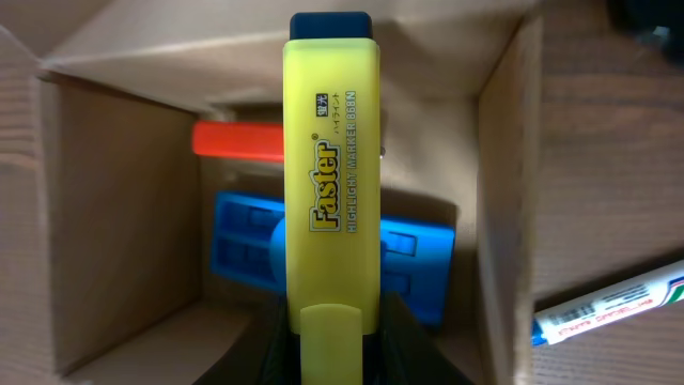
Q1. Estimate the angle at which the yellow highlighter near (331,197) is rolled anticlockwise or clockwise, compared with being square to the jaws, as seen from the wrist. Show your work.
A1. Ends: upper (329,13); lower (333,384)
Axis, lower to upper (right, down, forward): [-0.01, -1.00, -0.01]
Fingers: [0.00, -0.42, 0.91]
Result: anticlockwise by 1 degree

